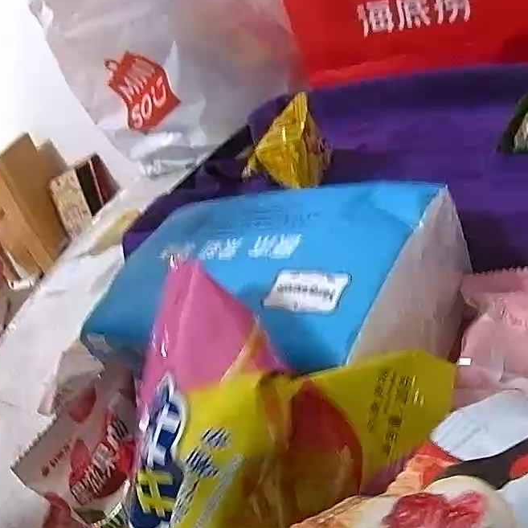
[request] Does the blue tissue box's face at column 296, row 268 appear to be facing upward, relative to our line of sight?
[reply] Yes.
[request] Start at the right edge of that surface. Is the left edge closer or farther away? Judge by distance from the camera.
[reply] Farther away.
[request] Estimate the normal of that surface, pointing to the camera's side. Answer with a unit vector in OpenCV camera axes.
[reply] (-0.46, -0.71, -0.53)
